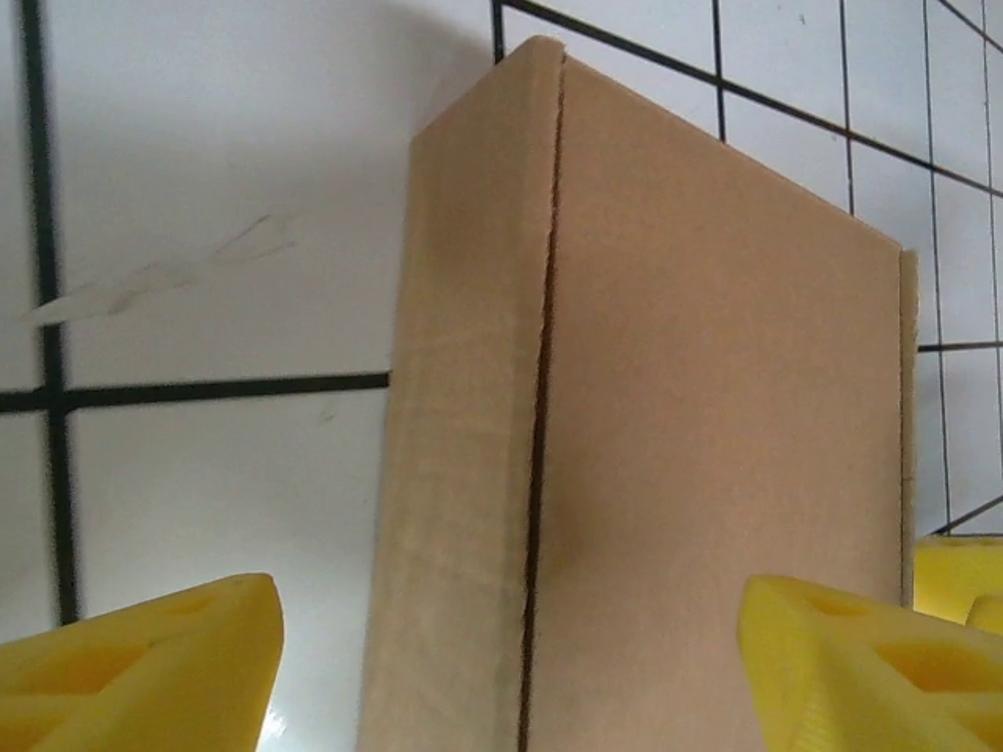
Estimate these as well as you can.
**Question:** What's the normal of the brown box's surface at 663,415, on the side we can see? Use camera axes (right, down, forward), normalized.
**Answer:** x=0.60, y=-0.05, z=-0.80

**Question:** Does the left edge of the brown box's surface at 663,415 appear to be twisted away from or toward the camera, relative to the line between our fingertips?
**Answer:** toward

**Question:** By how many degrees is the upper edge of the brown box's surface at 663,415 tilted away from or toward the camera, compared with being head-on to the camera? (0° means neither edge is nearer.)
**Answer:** 0°

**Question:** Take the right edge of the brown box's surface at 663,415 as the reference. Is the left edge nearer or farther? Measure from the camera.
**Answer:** nearer

